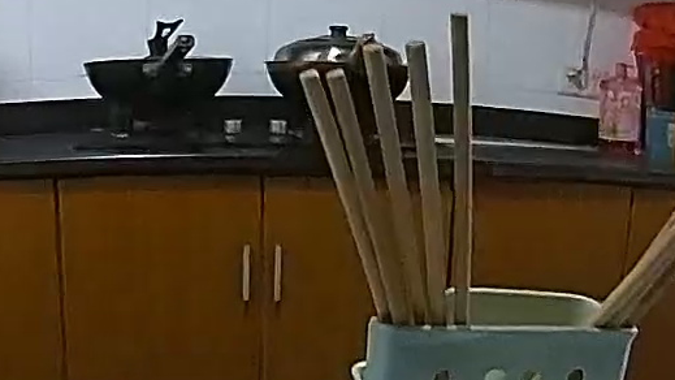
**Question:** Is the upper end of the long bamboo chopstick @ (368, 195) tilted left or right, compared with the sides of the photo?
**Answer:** left

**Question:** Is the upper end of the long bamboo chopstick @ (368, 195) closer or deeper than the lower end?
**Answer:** closer

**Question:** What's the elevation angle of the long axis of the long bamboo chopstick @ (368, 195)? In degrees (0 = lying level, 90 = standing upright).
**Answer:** 61 degrees

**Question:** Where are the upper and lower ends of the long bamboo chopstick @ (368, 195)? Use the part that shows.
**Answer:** (330, 69) and (402, 323)

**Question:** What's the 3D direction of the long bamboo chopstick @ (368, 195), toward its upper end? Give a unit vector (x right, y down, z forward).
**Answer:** (-0.25, -0.85, -0.47)

